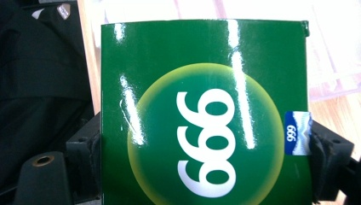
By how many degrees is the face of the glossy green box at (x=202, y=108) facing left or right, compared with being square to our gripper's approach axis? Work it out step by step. Normal (right, down, forward): [-0.01, -0.02, -1.00]
Fingers: [-0.01, -0.31, 0.95]
Result: 1° left.
